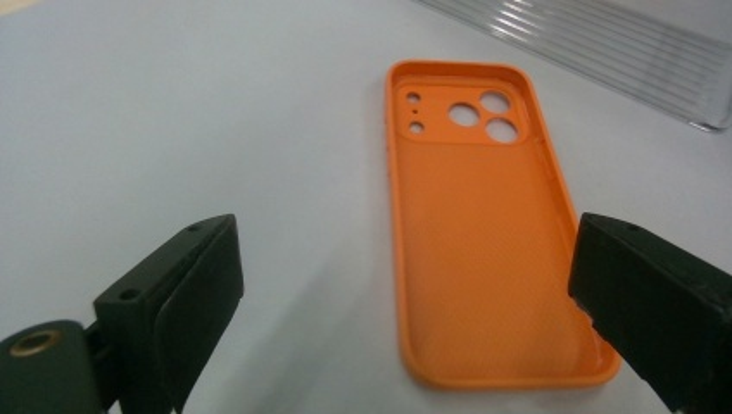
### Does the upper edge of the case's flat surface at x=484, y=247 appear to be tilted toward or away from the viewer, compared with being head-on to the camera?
Away from the viewer.

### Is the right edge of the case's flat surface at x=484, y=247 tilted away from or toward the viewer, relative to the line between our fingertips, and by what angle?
Away from the viewer by 4 deg.

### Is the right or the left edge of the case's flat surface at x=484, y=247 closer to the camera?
The left edge.

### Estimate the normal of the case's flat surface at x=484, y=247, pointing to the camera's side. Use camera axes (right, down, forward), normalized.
x=0.08, y=-0.51, z=-0.86

